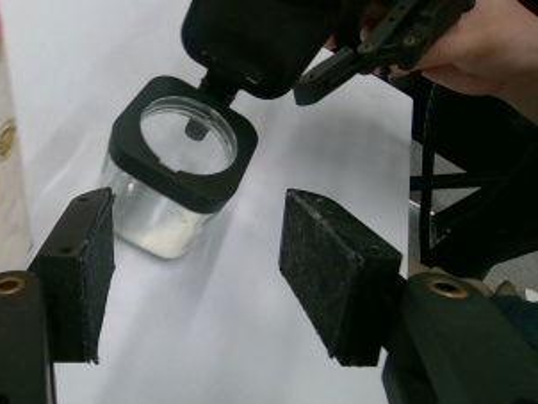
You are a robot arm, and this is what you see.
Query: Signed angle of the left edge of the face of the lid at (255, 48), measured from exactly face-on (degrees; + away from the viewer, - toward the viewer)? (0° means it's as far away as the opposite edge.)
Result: 16
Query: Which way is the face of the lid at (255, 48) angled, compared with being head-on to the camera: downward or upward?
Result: Down.
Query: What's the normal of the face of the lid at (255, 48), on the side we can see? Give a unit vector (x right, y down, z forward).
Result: x=-0.25, y=0.62, z=-0.74
